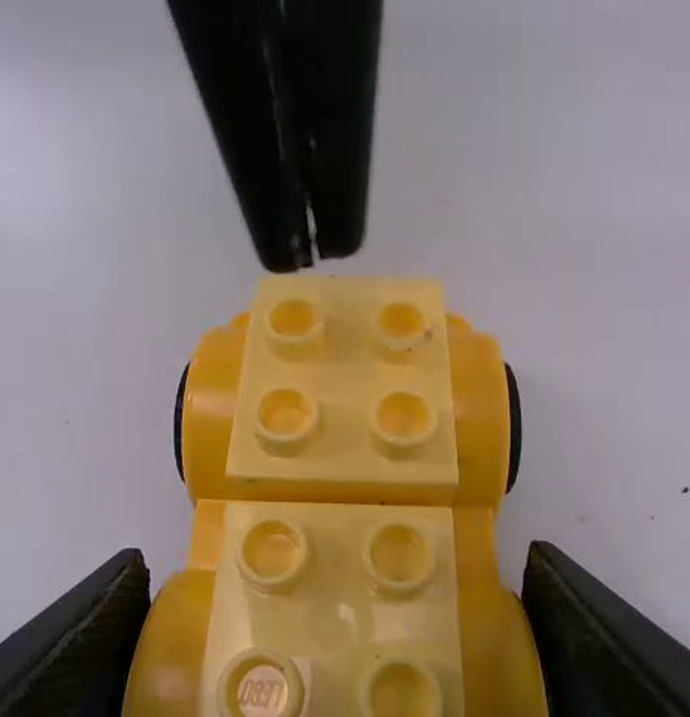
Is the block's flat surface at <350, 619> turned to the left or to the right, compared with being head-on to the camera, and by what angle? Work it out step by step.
Normal (right, down, forward): [-0.02, -0.55, -0.83]
Result: to the left by 1 deg
